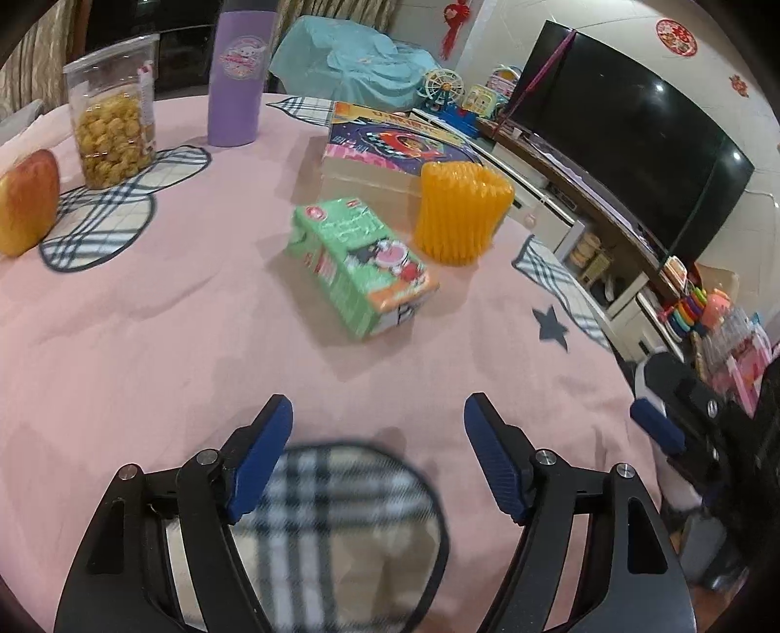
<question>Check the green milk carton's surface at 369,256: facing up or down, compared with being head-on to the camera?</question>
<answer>Up.</answer>
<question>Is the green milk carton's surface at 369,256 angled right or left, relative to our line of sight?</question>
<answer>Right.</answer>
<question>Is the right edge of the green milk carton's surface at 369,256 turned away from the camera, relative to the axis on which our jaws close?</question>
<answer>Yep.</answer>
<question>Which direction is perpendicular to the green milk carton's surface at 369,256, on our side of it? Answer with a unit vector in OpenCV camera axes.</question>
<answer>x=0.34, y=-0.54, z=-0.77</answer>
